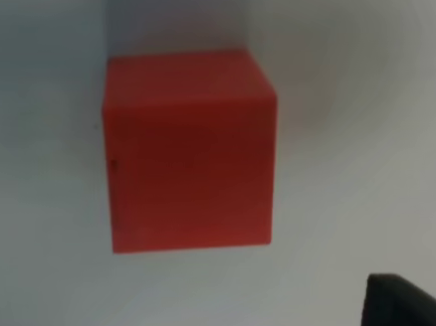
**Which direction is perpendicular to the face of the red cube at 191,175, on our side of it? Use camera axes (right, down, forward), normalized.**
x=0.17, y=0.42, z=-0.89

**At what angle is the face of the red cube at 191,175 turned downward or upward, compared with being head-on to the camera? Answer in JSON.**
{"direction": "down", "degrees": 26}

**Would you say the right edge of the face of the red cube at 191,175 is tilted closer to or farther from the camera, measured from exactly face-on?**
farther

